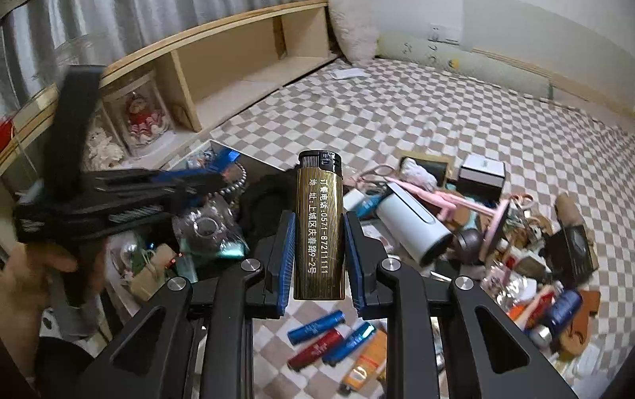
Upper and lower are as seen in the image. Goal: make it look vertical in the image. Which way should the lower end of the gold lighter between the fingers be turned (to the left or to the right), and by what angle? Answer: Turn it 1° to the right
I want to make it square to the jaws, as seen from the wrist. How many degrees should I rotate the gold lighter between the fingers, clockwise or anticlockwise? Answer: Turn it 1° anticlockwise
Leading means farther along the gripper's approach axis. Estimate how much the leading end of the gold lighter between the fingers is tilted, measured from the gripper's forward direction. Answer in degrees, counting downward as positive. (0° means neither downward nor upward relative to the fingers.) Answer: -47
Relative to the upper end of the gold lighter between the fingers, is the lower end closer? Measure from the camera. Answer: Yep
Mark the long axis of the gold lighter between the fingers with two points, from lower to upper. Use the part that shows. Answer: (318, 300) and (320, 150)
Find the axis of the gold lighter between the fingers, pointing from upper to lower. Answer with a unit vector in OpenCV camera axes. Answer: [-0.01, 0.95, -0.31]
